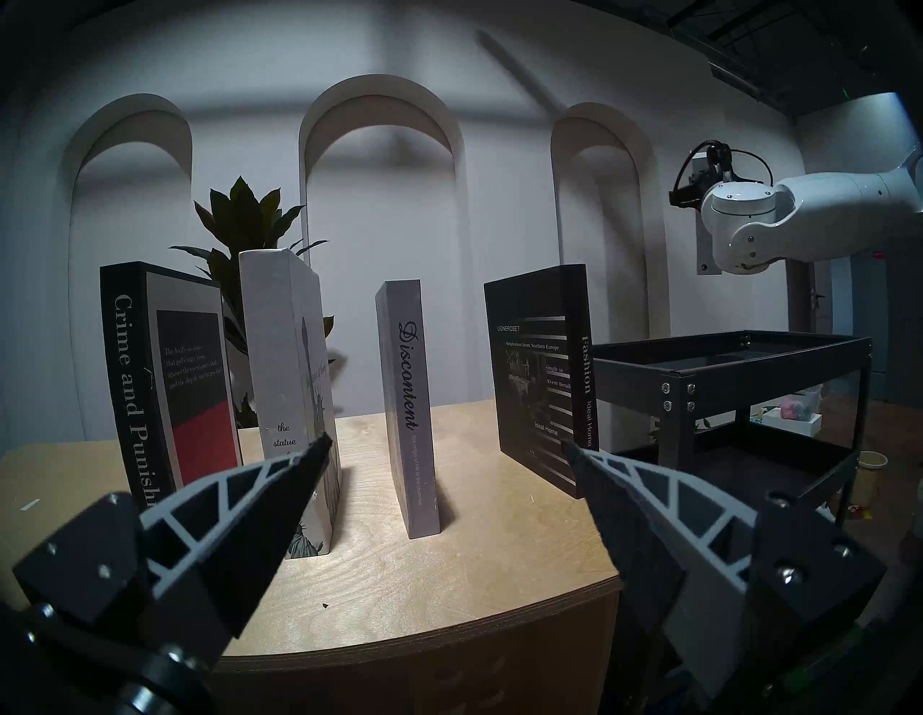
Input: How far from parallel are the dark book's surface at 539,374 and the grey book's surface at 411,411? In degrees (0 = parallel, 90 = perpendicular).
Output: 81 degrees
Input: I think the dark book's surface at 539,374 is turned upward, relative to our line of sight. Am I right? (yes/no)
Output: No
